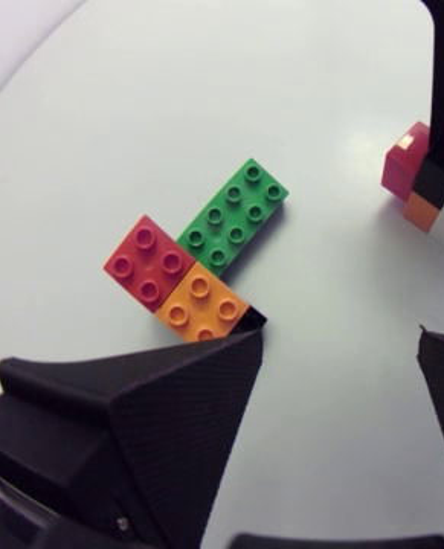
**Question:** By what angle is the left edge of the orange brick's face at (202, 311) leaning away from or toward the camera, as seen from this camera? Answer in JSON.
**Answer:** {"direction": "none", "degrees": 0}

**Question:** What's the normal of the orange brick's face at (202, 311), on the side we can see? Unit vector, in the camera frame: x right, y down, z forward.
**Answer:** x=0.06, y=-0.02, z=-1.00

